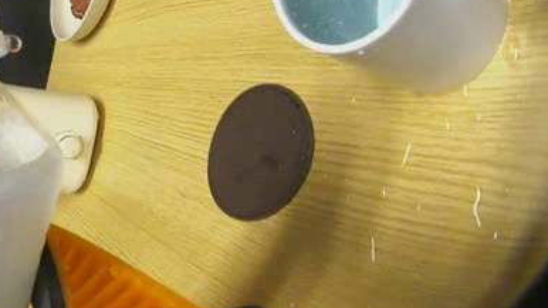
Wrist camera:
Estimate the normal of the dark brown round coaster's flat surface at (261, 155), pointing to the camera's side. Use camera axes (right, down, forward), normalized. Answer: [-0.66, -0.10, -0.75]
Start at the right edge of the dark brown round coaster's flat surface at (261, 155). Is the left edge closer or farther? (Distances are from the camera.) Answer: Farther.
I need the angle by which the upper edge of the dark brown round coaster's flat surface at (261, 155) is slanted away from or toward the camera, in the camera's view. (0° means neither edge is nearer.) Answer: Away from the camera by 8 degrees.
